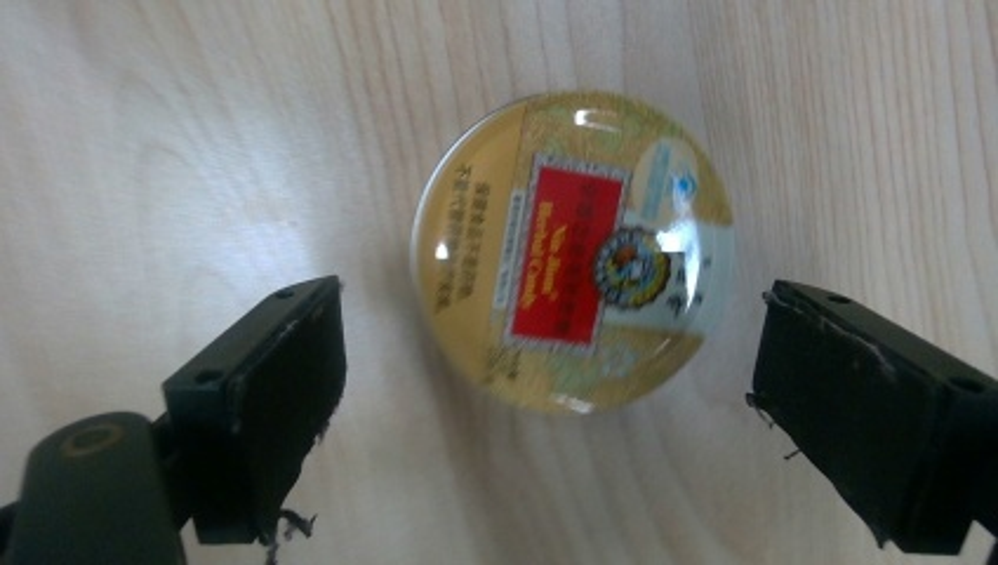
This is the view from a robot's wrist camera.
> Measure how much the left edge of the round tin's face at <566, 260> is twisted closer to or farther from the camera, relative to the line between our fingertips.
7° closer to the camera
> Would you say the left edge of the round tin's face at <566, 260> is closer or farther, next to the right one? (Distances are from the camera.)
Closer
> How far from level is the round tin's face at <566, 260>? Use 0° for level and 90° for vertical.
1°
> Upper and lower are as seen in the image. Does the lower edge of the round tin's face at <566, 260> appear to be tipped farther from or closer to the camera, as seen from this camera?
Farther from the camera
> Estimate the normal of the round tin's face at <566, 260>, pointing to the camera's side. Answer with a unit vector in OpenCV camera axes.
x=0.13, y=0.20, z=-0.97
